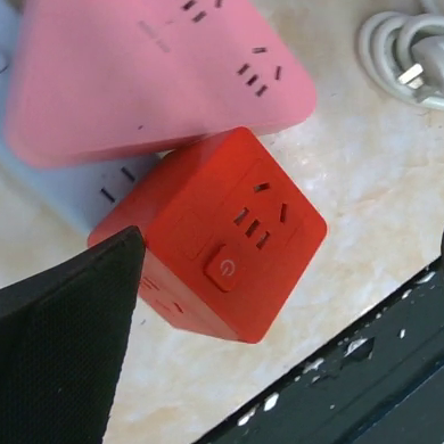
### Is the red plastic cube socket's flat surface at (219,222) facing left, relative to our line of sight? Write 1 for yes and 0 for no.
0

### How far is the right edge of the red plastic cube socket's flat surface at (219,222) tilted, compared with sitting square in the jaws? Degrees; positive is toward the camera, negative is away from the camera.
-39

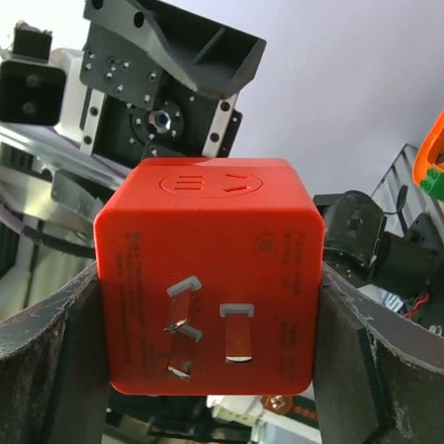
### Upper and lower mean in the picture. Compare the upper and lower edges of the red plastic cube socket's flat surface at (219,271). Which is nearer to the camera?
The upper edge

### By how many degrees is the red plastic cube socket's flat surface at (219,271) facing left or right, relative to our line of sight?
Right by 1°

